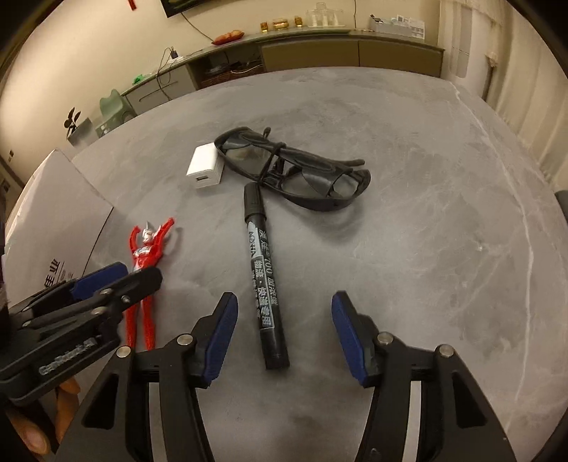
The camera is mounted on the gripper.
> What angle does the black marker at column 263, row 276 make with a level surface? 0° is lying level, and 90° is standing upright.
2°
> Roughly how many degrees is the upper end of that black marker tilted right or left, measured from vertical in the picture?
Left by 8°
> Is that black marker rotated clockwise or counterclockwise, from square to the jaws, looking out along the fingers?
Counterclockwise
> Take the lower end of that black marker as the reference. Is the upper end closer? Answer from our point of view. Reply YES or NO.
NO
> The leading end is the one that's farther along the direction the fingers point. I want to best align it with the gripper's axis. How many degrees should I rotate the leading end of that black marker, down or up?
Turn it down by 46°
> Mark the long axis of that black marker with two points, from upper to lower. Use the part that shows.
column 251, row 182 and column 277, row 370
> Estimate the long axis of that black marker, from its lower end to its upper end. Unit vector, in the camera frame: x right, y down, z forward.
x=-0.16, y=-0.84, z=0.52
